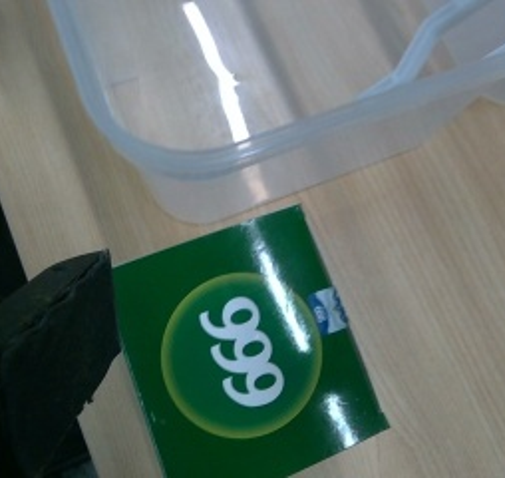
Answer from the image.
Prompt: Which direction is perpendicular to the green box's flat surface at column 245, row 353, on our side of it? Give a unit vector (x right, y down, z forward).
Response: [0.04, -0.21, -0.98]

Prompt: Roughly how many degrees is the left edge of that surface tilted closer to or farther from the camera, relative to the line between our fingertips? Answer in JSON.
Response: {"direction": "closer", "degrees": 5}

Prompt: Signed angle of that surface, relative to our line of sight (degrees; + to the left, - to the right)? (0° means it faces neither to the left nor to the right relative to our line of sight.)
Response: -1

